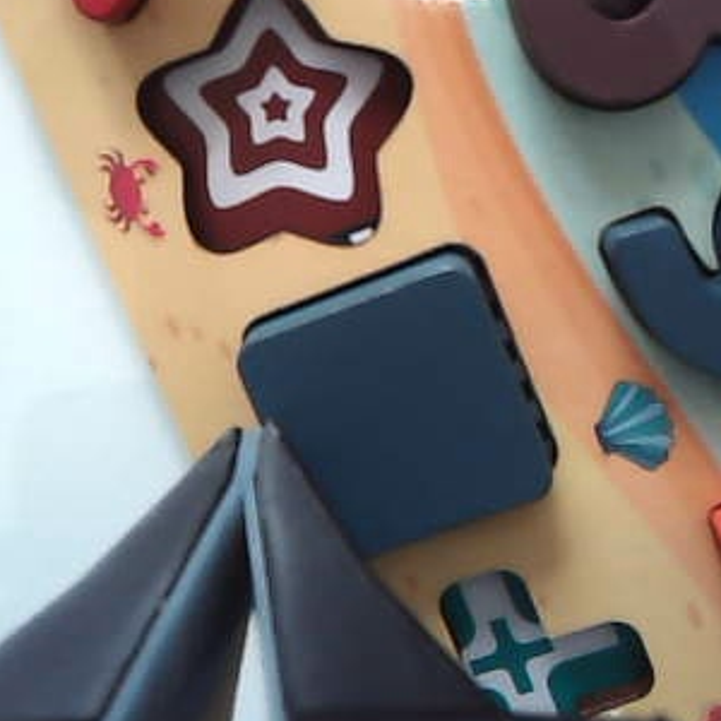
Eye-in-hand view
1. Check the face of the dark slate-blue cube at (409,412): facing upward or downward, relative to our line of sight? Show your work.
Normal (right, down, forward): (-0.03, 0.27, -0.96)
Result: downward
